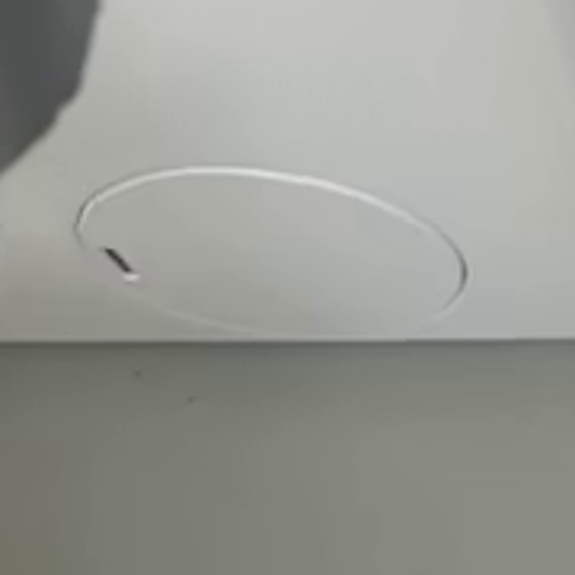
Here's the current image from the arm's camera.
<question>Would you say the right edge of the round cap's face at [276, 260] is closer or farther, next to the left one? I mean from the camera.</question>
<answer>Closer</answer>
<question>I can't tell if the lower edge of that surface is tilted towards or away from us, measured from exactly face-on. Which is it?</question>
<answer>Away</answer>
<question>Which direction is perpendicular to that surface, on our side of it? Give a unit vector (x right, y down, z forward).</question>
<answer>[-0.16, 0.91, -0.39]</answer>
